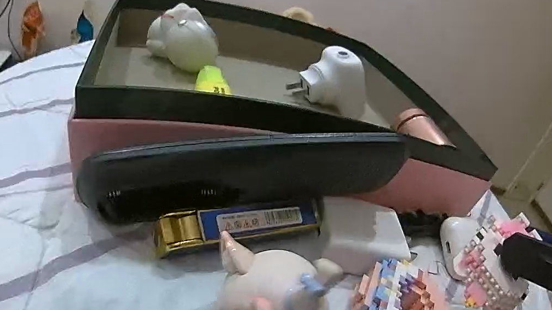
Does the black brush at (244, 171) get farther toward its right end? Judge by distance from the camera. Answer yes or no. yes
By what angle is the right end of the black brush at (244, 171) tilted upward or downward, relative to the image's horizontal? 6° up
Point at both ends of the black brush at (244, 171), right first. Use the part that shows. (410, 160) and (77, 195)
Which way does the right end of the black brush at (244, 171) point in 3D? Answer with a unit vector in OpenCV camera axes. x=0.93, y=-0.08, z=0.35
